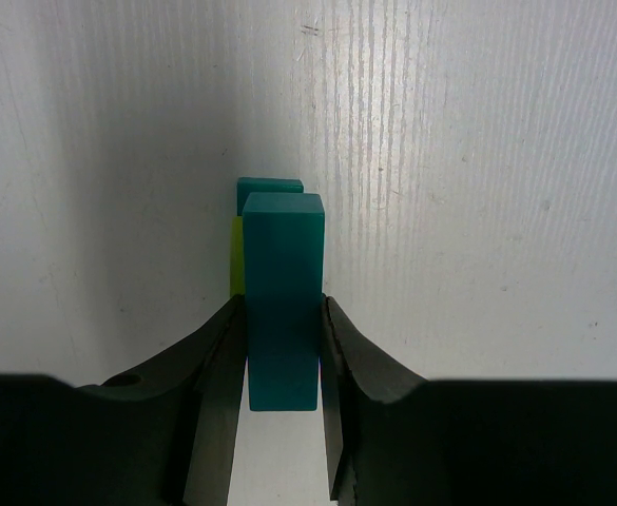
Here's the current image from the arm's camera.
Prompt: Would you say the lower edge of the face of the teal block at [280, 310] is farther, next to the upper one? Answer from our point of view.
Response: Yes.

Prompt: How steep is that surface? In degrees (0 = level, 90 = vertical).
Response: 2 degrees.

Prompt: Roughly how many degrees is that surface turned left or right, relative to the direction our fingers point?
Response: Right by 2 degrees.

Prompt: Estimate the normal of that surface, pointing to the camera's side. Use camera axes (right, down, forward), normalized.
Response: (0.05, 0.35, -0.94)

